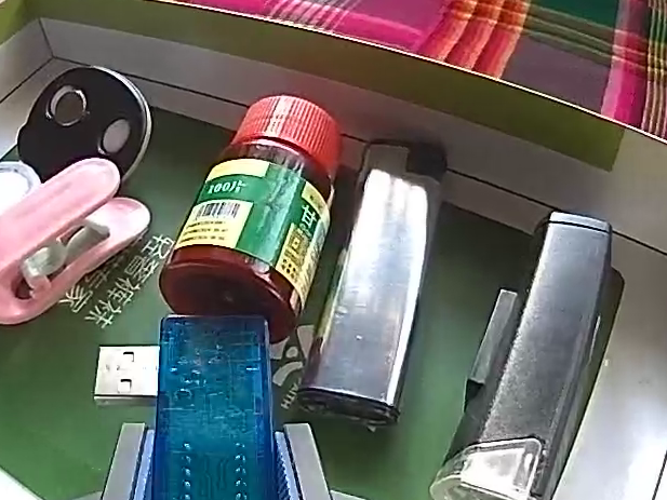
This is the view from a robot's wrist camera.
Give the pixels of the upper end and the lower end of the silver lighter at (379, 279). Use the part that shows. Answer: (416, 139) and (338, 417)
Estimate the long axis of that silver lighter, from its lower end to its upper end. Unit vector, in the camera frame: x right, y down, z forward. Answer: [0.26, -0.77, 0.59]
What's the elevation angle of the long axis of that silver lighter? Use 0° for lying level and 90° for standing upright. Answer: 1°
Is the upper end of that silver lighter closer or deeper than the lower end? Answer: deeper
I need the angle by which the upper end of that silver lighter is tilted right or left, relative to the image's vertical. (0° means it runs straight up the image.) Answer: right by 16°
